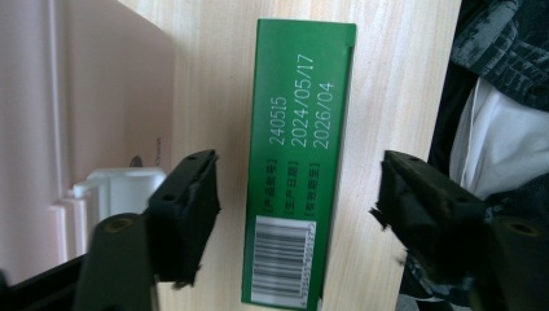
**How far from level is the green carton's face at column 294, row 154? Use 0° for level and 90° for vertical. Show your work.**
Normal (right, down, forward): [-0.11, 0.13, -0.99]
Up: [-0.04, 0.20, -0.98]
Result: 6°

